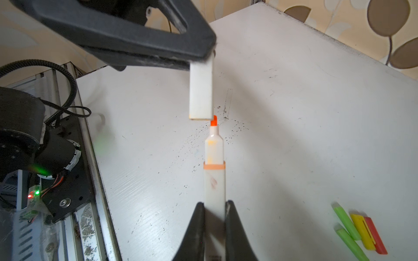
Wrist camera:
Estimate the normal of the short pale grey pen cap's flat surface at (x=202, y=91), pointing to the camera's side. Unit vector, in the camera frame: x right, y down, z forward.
[-0.09, -0.01, -1.00]
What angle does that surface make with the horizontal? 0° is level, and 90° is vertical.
29 deg
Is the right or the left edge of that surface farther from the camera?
left
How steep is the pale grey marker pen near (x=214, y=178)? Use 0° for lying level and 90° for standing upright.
24 deg
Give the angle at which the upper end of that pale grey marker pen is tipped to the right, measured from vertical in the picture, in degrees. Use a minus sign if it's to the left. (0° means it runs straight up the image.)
0
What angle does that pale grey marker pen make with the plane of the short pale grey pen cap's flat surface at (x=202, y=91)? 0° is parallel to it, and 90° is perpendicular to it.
6 deg
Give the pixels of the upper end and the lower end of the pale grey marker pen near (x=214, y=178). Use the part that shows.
(x=214, y=115) and (x=214, y=260)
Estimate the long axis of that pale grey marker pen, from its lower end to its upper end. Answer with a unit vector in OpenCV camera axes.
[0.00, -0.99, 0.11]
